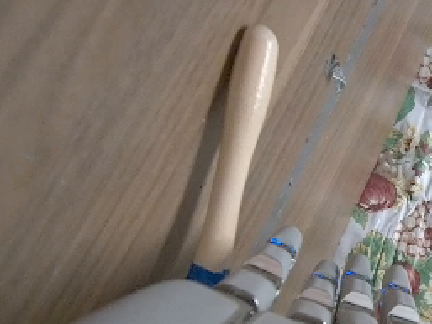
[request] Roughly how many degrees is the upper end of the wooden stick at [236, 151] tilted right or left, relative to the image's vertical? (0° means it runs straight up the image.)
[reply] 12° right
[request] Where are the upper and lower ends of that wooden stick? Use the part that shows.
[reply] [262, 25] and [210, 271]
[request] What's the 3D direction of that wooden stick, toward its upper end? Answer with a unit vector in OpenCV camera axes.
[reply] x=0.24, y=-0.97, z=-0.02
